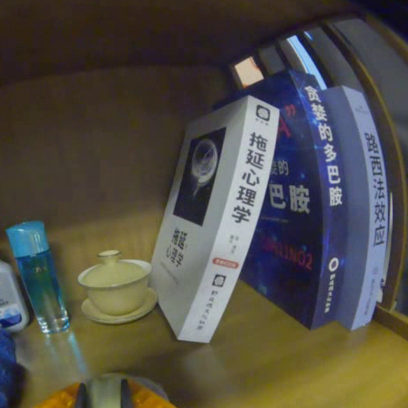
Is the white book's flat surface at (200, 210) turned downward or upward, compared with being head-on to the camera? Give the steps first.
Normal (right, down, forward): x=-0.89, y=-0.25, z=-0.39
Result: up
